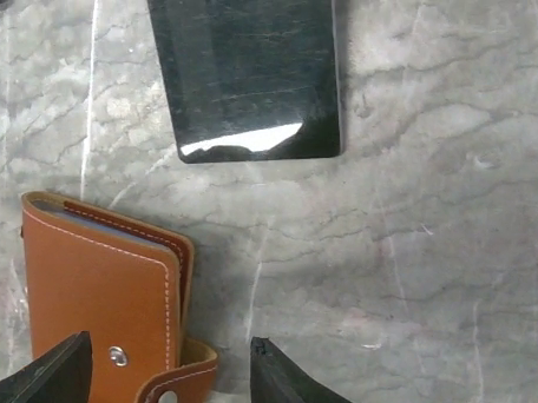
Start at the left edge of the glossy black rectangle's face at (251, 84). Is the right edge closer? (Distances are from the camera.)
Yes

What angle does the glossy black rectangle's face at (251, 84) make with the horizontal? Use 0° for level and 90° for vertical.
7 deg

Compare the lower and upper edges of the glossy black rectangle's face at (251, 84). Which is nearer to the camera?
Upper

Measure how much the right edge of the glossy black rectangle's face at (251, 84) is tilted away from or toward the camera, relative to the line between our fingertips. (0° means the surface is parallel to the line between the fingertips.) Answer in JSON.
{"direction": "toward", "degrees": 28}

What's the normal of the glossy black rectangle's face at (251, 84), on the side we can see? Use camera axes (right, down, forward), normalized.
x=-0.35, y=0.35, z=-0.87

